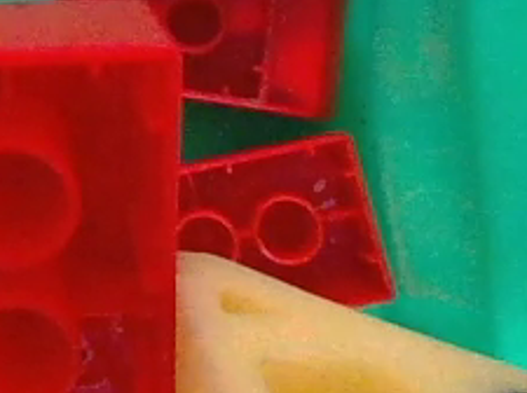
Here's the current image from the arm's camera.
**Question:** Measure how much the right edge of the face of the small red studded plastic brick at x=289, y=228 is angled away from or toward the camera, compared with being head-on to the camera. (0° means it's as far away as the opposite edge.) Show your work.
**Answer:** Normal (right, down, forward): x=0.07, y=0.08, z=-0.99
Result: away by 6 deg

